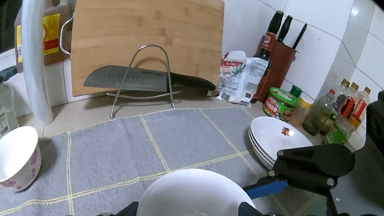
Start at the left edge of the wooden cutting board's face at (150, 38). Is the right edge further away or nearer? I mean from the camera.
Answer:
Further away.
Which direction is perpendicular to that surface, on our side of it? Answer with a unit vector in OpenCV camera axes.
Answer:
[0.53, 0.20, -0.82]
